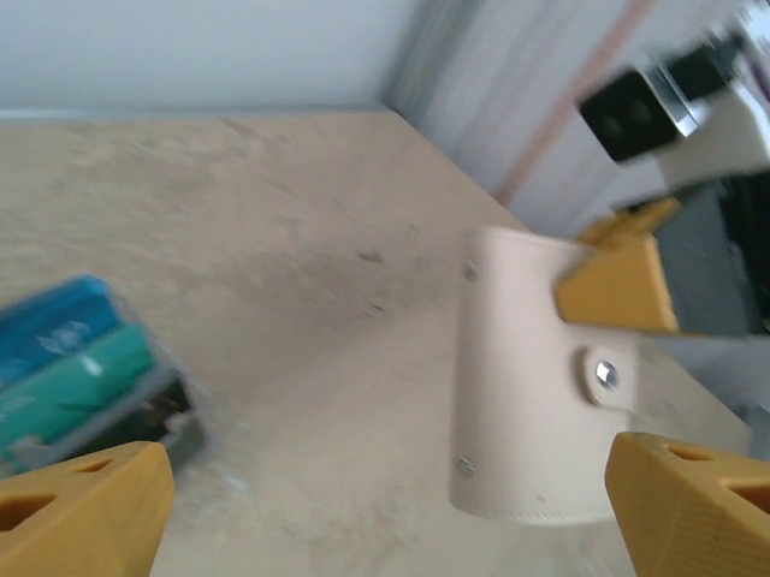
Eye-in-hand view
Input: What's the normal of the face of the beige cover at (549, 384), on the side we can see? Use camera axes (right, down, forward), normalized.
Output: (0.31, -0.17, -0.93)
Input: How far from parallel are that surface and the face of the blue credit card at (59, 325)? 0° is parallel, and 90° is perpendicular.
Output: 36 degrees
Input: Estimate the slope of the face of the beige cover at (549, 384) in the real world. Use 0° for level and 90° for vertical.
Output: 34 degrees
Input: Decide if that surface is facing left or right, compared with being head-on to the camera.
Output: right
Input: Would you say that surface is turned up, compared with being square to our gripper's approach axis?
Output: yes
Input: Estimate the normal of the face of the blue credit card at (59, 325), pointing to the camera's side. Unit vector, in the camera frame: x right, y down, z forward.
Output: (0.81, -0.12, -0.58)
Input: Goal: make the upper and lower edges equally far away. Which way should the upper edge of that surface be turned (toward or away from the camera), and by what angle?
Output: turn it toward the camera by 4 degrees
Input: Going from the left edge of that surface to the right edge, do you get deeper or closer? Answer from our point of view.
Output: deeper
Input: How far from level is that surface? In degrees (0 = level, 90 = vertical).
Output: 39 degrees
